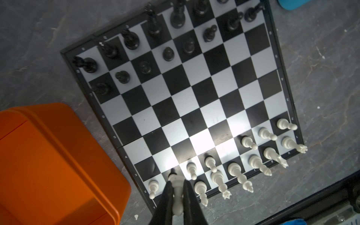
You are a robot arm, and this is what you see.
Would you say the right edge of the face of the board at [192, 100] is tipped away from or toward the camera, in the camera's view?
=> away from the camera
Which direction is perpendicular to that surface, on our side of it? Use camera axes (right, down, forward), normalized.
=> (0.08, 0.16, -0.98)
